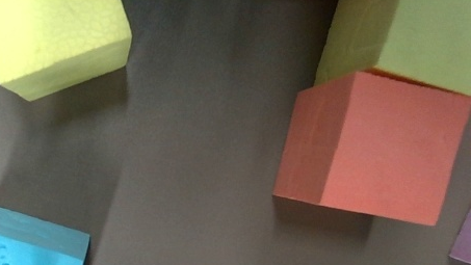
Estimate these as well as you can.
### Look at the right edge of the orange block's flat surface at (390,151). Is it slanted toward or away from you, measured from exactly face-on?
away from me

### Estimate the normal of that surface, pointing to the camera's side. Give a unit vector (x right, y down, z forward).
x=0.28, y=-0.06, z=-0.96

